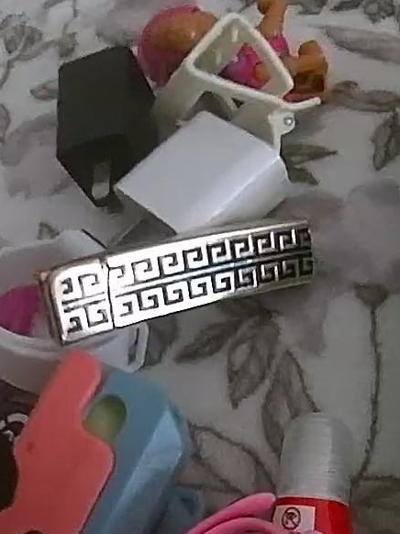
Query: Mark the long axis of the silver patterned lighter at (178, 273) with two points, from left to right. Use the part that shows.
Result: (46, 311) and (313, 244)
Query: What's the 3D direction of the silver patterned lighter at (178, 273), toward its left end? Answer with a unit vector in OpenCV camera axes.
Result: [-0.90, 0.21, -0.38]
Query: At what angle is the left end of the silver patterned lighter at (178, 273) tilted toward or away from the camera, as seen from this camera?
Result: toward the camera by 21 deg
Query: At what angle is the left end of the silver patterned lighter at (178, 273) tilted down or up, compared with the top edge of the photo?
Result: down by 14 deg
